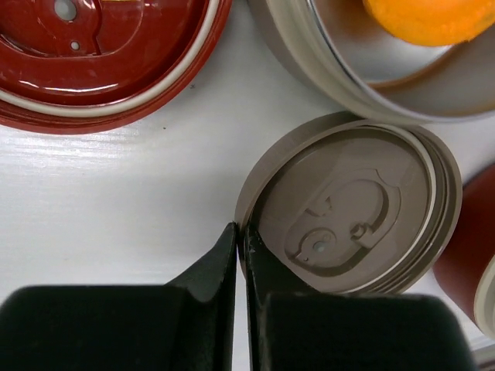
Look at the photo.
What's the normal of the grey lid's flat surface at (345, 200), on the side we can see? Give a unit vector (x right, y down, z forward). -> x=0.15, y=0.45, z=-0.88
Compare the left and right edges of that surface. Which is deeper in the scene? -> The right edge.
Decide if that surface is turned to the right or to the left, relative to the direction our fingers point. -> To the right.
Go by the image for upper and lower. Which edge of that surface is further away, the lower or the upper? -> The lower edge.
